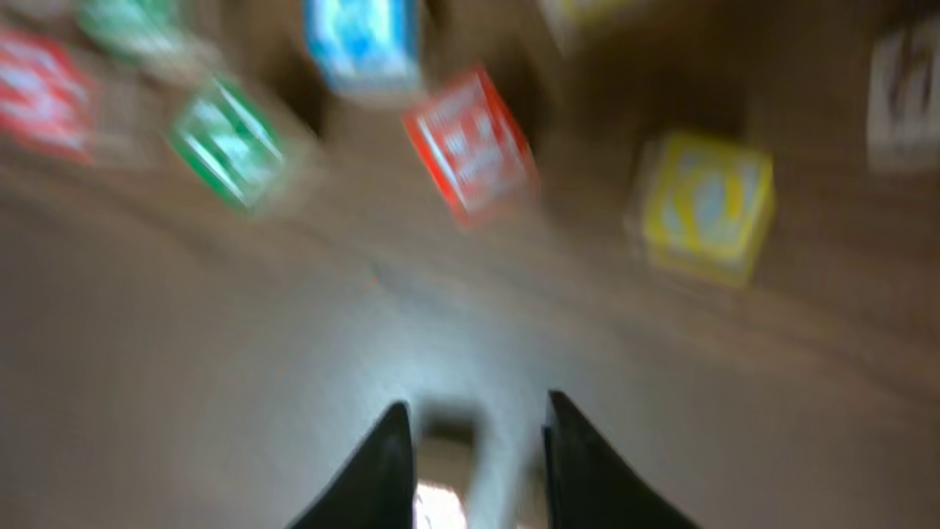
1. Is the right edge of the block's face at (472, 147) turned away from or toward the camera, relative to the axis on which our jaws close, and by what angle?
7 deg toward
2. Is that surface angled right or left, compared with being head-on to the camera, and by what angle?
6 deg left
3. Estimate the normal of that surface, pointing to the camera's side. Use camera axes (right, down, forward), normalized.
x=-0.11, y=0.16, z=-0.98
